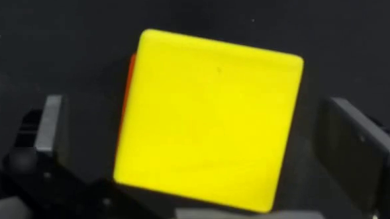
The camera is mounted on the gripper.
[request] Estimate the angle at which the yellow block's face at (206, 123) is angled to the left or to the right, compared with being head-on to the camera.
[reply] 6 deg right
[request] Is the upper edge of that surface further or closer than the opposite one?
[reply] Closer
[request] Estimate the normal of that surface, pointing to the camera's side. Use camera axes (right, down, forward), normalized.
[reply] (0.08, 0.23, -0.97)
